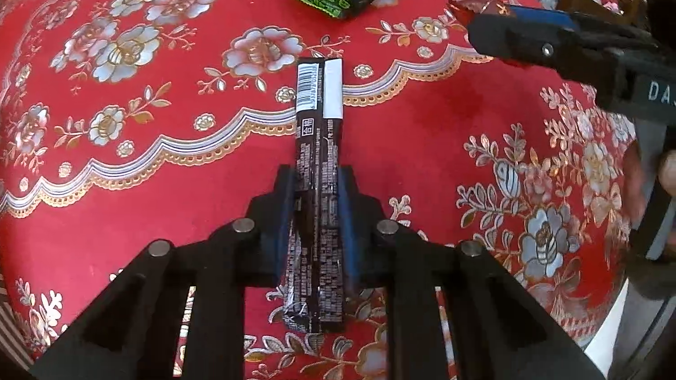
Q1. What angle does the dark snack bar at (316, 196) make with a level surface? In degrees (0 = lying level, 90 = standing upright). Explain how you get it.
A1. Ends: upper (318, 58); lower (313, 332)
Axis, lower to upper (right, down, forward): [-0.01, -0.97, 0.25]
Up: [0.13, -0.24, -0.96]
Result: 0 degrees

